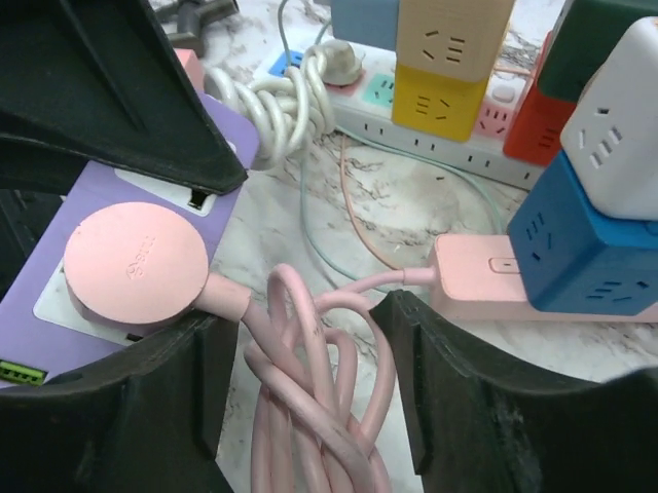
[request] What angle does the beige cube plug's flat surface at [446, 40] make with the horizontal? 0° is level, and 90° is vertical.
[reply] 85 deg
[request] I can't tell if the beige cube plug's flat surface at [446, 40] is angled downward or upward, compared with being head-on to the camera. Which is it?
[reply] downward
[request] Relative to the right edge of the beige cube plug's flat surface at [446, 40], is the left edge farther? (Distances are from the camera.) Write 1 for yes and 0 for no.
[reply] 1
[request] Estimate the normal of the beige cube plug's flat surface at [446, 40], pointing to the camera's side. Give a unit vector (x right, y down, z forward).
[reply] x=-0.41, y=0.77, z=-0.49
